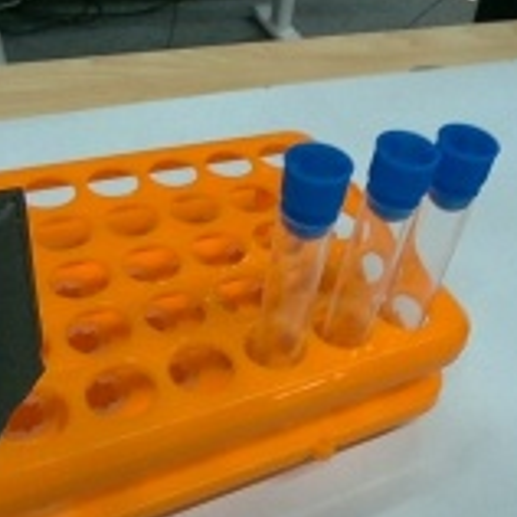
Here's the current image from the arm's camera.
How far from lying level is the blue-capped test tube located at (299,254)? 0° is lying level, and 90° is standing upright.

85°.

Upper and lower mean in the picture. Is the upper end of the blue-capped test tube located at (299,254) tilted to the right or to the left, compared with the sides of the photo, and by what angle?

Right by 13°.

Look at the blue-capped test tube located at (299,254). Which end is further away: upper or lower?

Lower.

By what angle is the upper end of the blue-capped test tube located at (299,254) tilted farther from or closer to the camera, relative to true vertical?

Closer by 5°.

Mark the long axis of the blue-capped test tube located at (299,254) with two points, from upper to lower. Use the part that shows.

(325,144) and (272,367)

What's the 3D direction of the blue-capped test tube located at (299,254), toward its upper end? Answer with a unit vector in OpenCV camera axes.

(0.12, -0.67, -0.73)

